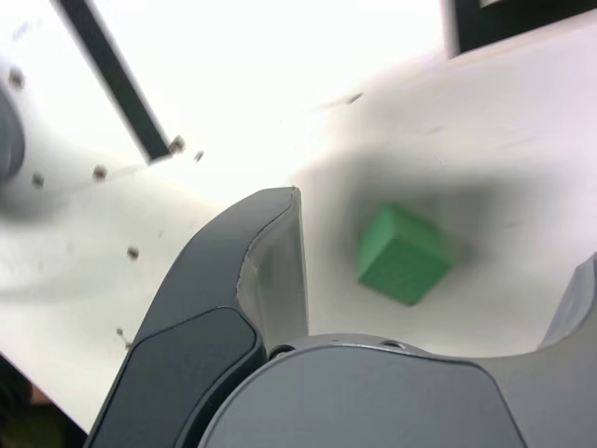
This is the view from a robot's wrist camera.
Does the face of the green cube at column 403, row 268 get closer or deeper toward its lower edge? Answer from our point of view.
Deeper
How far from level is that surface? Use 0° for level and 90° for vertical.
2°
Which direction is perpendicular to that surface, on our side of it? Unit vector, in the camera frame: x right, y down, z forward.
(-0.10, 0.52, -0.85)
